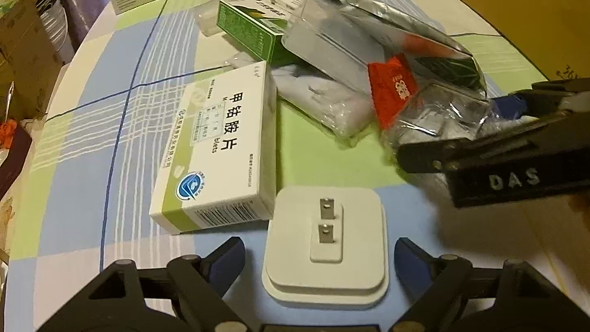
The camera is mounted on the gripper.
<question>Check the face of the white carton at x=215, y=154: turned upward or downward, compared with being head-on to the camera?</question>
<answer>Upward</answer>
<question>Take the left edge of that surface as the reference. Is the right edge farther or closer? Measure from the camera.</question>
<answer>Closer</answer>
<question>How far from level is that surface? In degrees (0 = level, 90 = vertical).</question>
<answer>9 degrees</answer>
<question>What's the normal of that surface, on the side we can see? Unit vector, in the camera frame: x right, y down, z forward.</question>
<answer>(-0.23, -0.59, -0.78)</answer>
